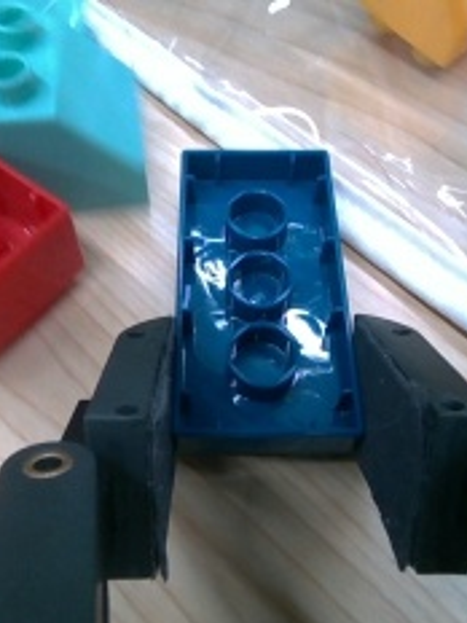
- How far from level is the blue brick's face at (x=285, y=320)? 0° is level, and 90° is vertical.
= 2°
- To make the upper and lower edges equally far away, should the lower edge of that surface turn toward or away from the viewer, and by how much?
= turn it away from the viewer by 28°
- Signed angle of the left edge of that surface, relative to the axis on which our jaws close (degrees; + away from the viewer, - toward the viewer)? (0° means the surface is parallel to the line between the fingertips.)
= 1
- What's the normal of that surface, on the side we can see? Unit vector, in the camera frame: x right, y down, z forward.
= [0.01, -0.48, -0.88]
